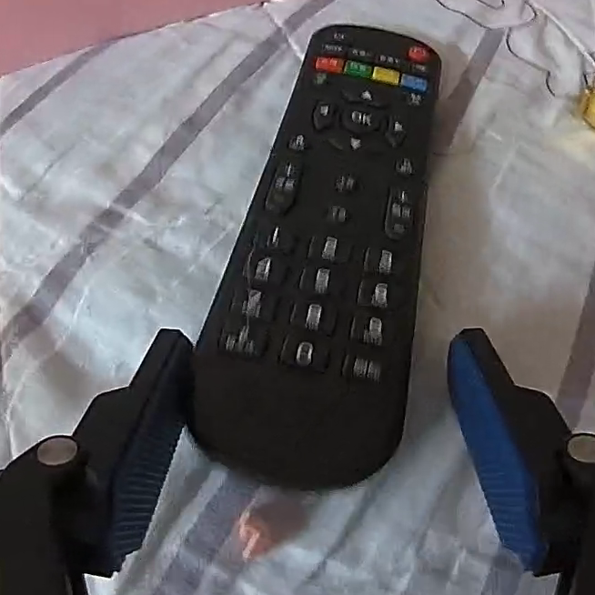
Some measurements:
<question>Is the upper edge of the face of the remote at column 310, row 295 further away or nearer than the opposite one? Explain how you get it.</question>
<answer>Normal (right, down, forward): x=0.06, y=-0.44, z=-0.89
Result: Further away</answer>
